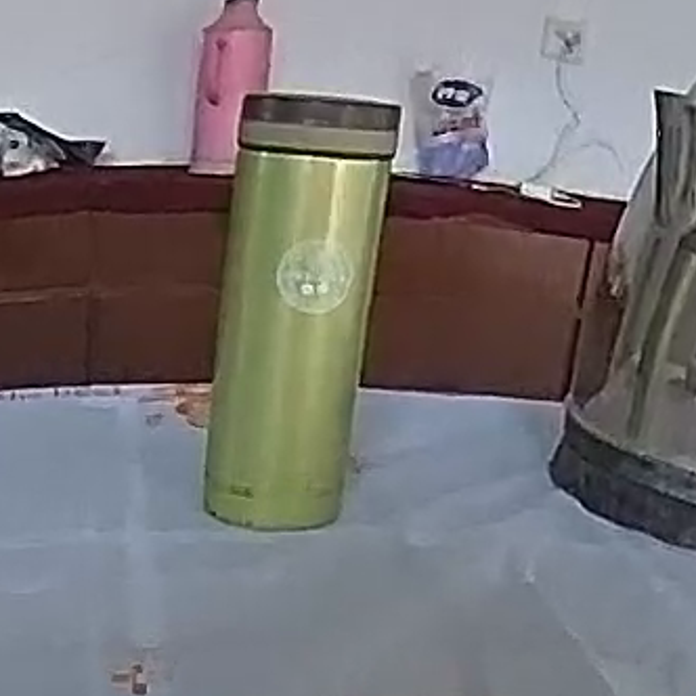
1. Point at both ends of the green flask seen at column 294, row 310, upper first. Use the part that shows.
column 320, row 96 and column 273, row 528
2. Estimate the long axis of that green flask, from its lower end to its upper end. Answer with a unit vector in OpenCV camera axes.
x=0.10, y=-0.97, z=-0.20
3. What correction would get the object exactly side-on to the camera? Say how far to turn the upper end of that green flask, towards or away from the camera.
Turn it away from the camera by 11°
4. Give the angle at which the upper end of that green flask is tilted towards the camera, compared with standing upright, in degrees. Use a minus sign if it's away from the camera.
-1
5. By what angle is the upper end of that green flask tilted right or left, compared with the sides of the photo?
Right by 6°
